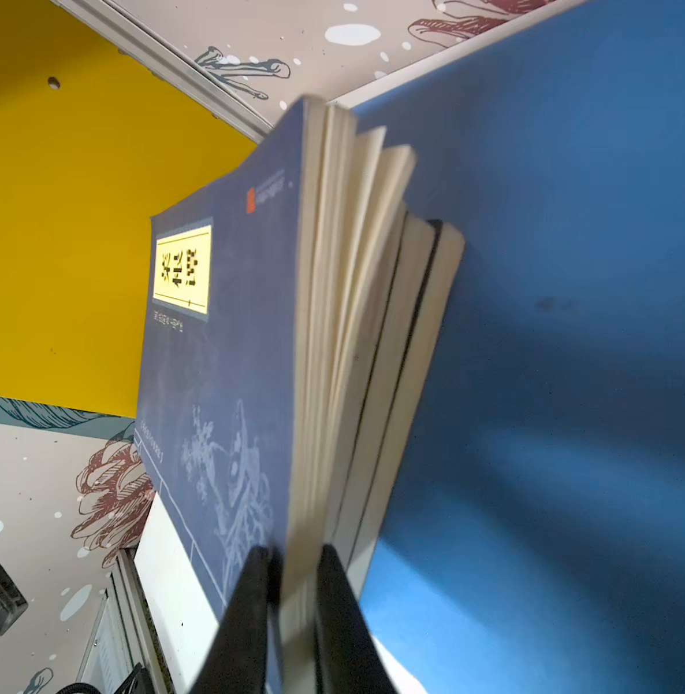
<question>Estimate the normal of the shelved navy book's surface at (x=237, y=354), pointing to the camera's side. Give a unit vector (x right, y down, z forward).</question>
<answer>[-0.80, -0.04, -0.59]</answer>
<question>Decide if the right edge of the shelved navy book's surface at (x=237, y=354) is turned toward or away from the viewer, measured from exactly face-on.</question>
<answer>toward</answer>
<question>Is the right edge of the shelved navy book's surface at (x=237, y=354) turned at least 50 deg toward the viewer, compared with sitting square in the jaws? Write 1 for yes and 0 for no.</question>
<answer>1</answer>
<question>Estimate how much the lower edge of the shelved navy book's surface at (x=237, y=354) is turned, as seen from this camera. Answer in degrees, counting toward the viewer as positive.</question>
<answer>6</answer>
